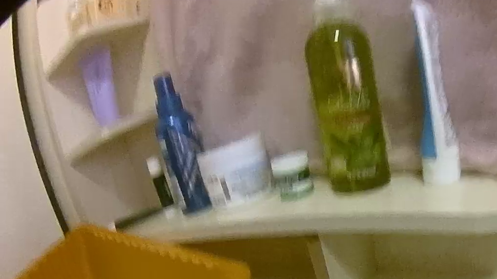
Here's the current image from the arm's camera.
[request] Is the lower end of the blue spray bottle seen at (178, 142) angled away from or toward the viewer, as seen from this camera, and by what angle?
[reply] 6° toward the viewer.
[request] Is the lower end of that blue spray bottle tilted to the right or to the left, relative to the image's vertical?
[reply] To the right.
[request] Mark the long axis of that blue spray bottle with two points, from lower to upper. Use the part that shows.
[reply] (200, 210) and (161, 73)
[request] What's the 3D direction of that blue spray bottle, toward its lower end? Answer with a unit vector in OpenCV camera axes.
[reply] [0.29, 0.96, -0.04]
